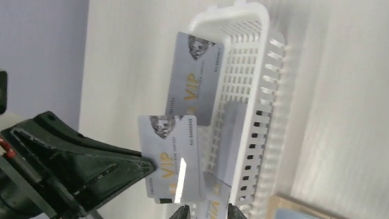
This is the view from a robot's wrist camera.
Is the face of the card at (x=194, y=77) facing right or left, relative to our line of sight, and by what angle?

Right by 26°.

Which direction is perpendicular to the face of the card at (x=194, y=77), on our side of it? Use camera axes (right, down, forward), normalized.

(0.43, 0.08, -0.90)

